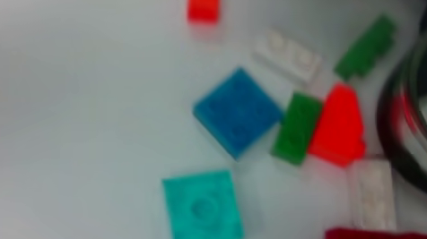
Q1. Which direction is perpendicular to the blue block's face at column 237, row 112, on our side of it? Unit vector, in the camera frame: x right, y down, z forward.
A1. x=0.12, y=-0.34, z=-0.93

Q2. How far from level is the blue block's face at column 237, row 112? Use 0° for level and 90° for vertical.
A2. 2°

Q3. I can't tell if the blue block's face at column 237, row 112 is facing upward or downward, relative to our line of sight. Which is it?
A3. up

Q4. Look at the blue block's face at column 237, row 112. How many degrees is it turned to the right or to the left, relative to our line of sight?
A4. 10° right

